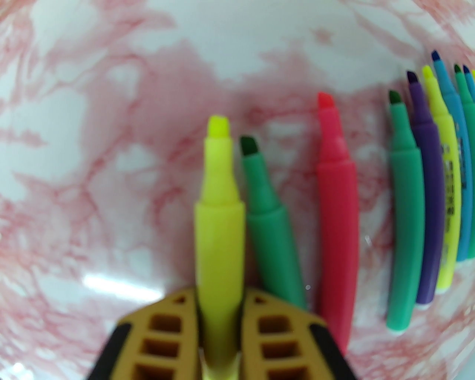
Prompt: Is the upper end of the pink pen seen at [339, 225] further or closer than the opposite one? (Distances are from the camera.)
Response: Closer.

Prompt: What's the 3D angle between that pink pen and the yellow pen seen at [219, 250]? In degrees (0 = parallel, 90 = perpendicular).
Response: 7 deg.

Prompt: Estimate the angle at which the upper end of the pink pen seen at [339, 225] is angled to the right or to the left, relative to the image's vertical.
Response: 2 deg left.

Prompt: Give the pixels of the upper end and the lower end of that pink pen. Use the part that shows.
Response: [323, 91] and [330, 355]

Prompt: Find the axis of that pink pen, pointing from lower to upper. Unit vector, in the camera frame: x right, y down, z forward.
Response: (-0.13, -0.99, -0.09)

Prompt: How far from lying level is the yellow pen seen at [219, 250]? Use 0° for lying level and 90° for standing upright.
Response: 2 deg.

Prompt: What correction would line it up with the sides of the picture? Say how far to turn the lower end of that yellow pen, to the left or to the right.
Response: Turn it 1 deg left.

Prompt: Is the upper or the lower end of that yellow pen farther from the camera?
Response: Lower.

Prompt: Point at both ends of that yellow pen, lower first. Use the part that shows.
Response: [222, 378] and [218, 115]

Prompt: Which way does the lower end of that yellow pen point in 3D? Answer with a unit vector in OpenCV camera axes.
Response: (0.01, 1.00, 0.07)

